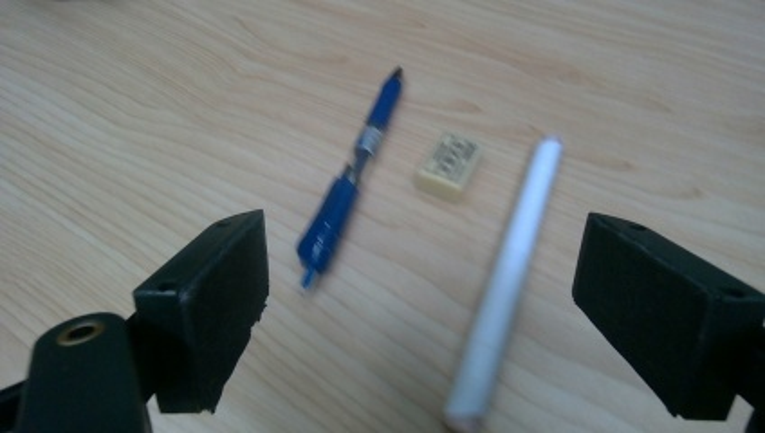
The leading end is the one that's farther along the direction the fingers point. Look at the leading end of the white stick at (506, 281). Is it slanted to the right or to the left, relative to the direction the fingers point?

to the right

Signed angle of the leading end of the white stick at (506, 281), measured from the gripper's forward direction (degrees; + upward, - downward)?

36

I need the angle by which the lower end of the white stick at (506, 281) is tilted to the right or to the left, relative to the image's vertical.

18° to the left

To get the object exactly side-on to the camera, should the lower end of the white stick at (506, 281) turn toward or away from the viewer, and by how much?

turn it 36° away from the viewer

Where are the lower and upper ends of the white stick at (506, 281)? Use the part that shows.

(458, 431) and (552, 137)

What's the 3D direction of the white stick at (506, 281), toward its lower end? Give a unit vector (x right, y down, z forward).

[-0.43, 0.73, -0.54]

